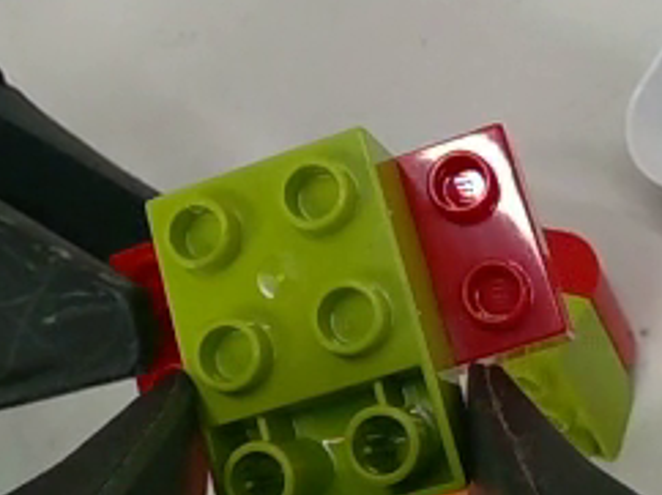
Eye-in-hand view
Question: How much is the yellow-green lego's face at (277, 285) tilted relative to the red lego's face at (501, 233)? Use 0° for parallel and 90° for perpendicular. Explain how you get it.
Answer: Normal (right, down, forward): [-0.24, -0.21, -0.95]
Other normal: [-0.15, -0.16, -0.97]
Result: 6°

